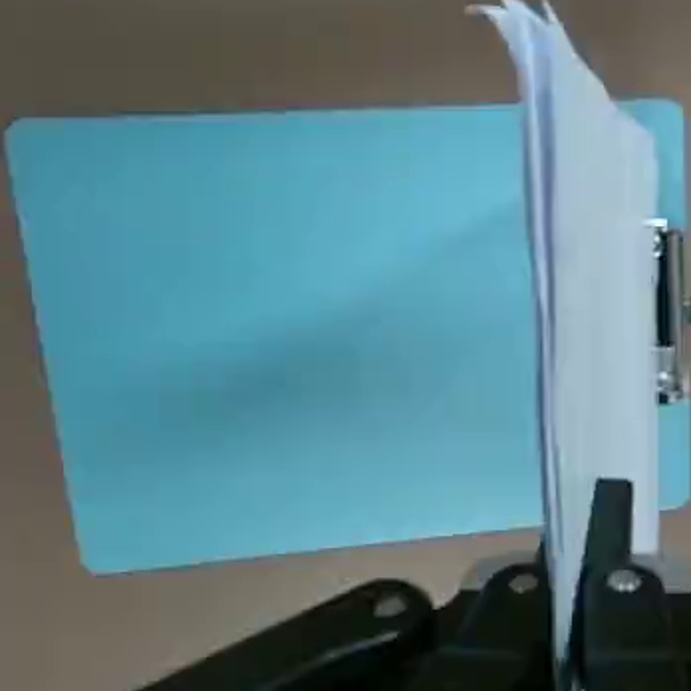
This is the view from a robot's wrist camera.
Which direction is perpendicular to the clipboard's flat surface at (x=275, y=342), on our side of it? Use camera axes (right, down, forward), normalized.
x=-0.18, y=0.26, z=-0.95

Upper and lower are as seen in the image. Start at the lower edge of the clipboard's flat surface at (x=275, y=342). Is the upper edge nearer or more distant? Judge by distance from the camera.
nearer

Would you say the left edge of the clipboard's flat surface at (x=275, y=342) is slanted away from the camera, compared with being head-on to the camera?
yes

